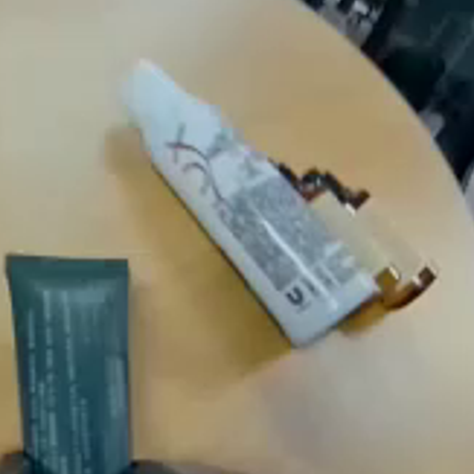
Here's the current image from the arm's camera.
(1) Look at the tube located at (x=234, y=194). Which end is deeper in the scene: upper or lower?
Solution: upper
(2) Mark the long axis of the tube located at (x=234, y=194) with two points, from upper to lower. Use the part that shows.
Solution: (x=126, y=76) and (x=340, y=322)
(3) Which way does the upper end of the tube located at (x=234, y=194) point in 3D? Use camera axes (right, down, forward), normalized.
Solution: [-0.61, -0.76, 0.23]
